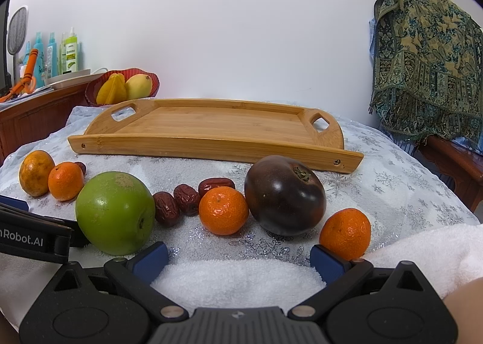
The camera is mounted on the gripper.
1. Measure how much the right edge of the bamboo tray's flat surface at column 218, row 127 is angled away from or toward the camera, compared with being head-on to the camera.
4 deg away.
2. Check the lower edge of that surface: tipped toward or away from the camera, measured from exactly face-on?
Toward.
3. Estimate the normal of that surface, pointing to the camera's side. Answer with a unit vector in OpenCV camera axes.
[0.06, -0.89, -0.45]
